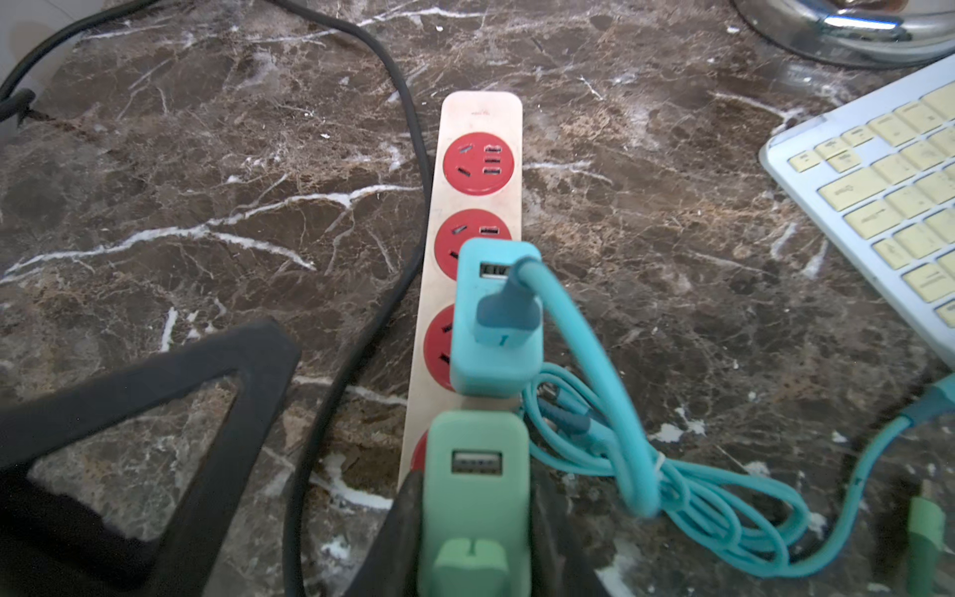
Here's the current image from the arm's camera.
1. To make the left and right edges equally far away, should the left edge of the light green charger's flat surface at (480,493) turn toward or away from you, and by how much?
Turn it 1° away from me.
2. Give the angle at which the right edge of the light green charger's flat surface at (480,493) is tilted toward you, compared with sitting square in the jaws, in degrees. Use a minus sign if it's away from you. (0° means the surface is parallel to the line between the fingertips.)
-1
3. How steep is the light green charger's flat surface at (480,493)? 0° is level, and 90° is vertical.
9°.
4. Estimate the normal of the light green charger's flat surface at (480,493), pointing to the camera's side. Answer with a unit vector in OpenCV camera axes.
x=0.02, y=-0.28, z=-0.96
